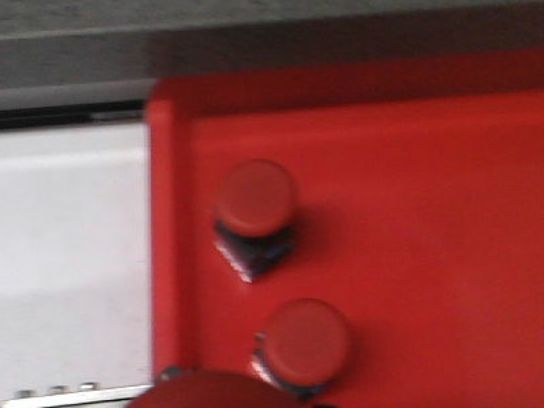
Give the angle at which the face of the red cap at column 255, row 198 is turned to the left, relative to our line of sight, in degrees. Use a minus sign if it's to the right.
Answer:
-3
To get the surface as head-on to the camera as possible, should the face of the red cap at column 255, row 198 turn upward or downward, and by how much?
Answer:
Turn it downward by 19 deg.
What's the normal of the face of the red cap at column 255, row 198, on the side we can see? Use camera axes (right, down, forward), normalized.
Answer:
(0.08, -0.32, -0.94)
